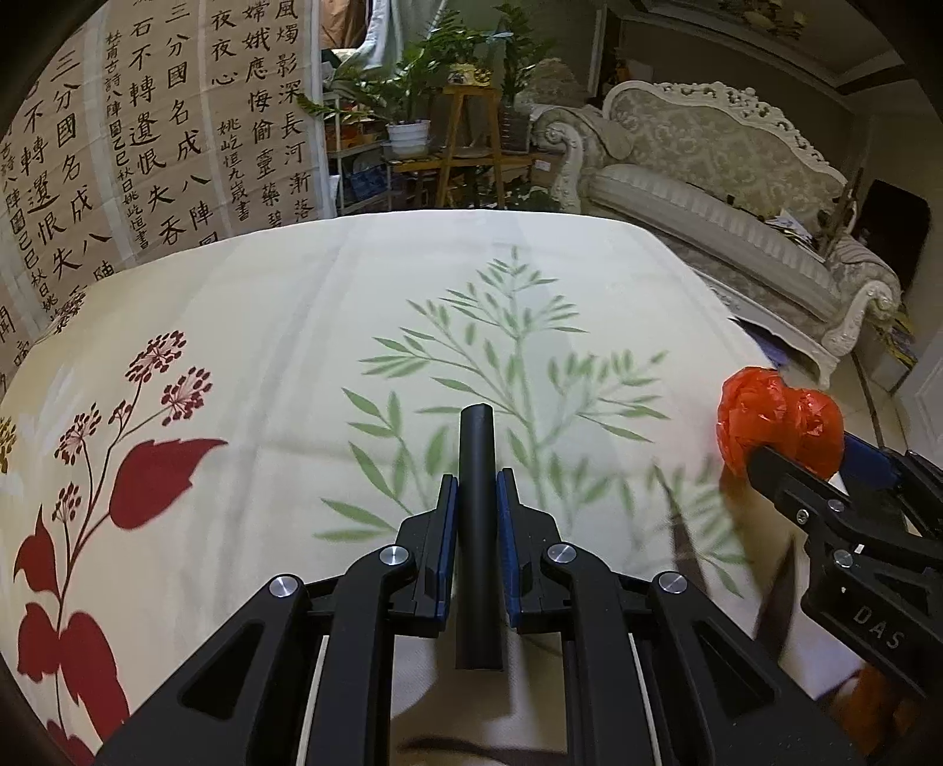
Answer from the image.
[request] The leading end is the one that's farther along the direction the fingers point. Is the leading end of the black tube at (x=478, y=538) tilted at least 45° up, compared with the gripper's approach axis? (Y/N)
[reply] N
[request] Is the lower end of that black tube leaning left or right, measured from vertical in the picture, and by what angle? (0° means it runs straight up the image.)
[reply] 0°
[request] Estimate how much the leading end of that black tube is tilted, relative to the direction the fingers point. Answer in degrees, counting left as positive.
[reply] 0
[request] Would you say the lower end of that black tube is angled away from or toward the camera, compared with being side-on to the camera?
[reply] toward
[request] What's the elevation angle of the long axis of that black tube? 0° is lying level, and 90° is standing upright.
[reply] 0°
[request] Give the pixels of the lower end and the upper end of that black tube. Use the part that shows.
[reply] (x=478, y=670) and (x=477, y=404)
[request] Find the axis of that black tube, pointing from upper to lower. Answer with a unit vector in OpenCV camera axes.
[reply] x=-0.01, y=0.74, z=-0.68
